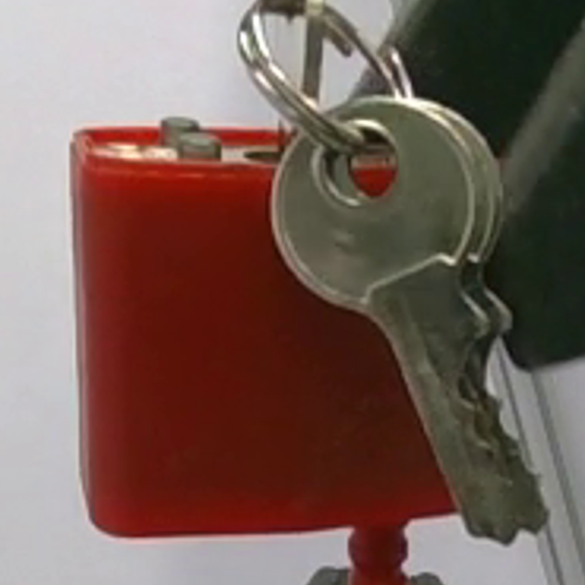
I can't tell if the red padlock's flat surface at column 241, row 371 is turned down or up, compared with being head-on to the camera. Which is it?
down
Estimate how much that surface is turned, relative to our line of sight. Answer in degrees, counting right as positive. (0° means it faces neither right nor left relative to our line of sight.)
1
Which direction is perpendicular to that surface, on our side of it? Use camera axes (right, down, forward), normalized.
x=0.06, y=0.28, z=-0.96
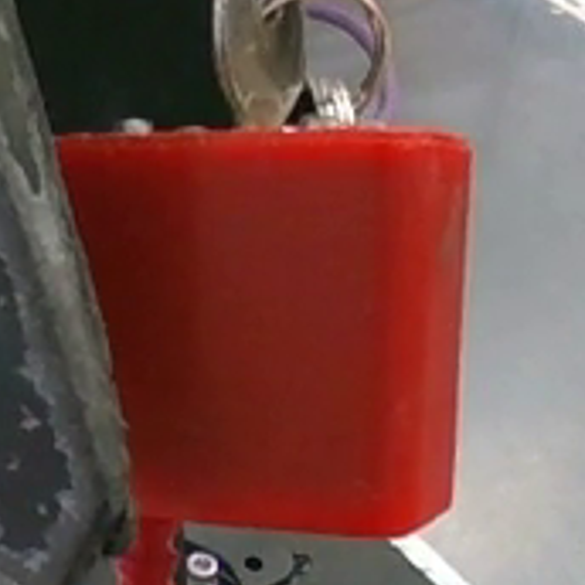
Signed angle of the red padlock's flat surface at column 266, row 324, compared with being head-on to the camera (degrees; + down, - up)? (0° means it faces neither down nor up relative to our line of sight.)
5
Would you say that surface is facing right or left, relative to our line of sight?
left
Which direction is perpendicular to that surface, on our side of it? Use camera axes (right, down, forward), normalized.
x=-0.28, y=0.06, z=-0.96
